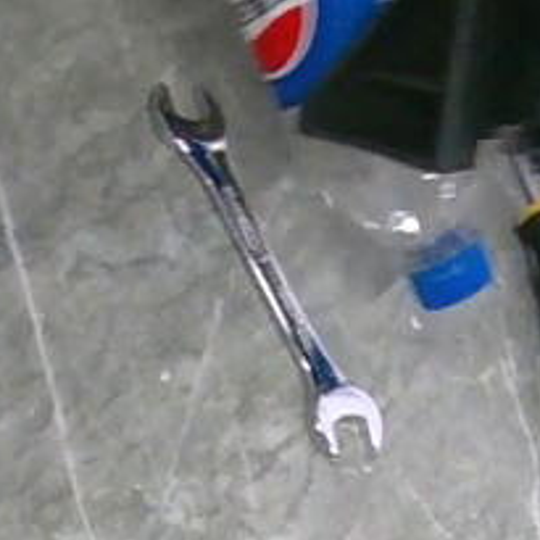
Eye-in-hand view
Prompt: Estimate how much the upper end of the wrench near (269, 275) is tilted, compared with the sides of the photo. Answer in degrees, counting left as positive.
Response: 28

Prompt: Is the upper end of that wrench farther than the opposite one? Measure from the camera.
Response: yes

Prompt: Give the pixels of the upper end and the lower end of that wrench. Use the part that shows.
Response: (165, 79) and (365, 459)

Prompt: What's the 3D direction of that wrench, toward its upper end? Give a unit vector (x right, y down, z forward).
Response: [-0.48, -0.85, 0.21]

